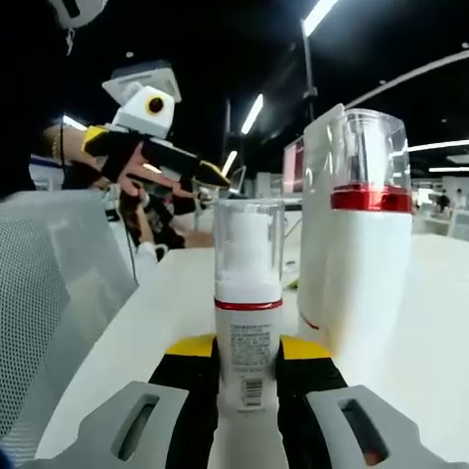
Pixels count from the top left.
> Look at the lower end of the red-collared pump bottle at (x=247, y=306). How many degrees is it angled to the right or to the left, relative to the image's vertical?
right by 1°
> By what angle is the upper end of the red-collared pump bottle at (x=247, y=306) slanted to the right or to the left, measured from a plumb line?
right by 1°
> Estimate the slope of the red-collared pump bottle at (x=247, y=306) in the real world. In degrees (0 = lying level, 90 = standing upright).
83°
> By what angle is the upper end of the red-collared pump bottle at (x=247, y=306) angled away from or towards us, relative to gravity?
away by 7°
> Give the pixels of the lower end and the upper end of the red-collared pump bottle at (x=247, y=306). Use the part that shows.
(x=249, y=410) and (x=246, y=200)
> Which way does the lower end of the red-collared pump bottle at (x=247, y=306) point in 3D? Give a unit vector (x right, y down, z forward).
[0.01, 1.00, 0.02]
